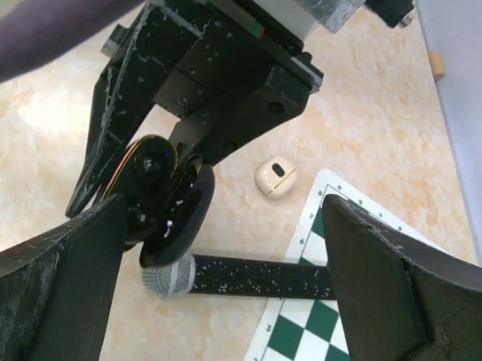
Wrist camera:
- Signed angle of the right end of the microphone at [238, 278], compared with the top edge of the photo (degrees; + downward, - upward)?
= 3
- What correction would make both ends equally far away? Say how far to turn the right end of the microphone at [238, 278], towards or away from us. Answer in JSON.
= {"turn": "towards", "degrees": 29}
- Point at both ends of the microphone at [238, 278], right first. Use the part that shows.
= [335, 283] and [142, 274]
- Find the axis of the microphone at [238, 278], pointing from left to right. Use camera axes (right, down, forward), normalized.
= (0.88, 0.15, 0.45)
